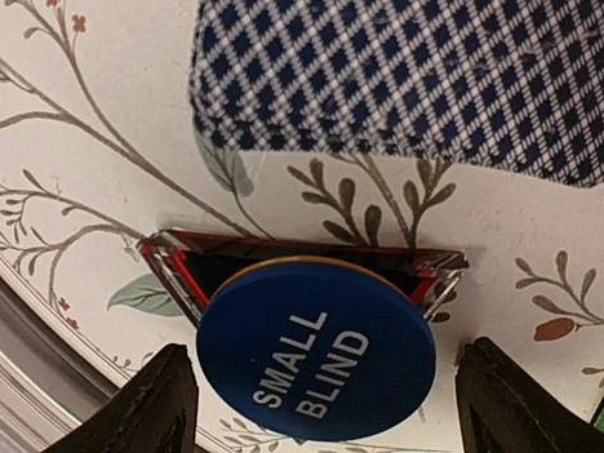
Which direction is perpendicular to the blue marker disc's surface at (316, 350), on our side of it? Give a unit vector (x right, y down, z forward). x=-0.14, y=0.43, z=-0.89
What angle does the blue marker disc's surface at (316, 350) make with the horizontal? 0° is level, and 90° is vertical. 2 deg
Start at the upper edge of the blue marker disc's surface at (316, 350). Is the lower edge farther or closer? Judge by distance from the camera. Farther
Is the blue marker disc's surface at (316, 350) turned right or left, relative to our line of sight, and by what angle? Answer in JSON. {"direction": "left", "degrees": 8}
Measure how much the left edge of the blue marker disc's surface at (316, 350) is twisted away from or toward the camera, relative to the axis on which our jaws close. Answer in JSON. {"direction": "away", "degrees": 6}
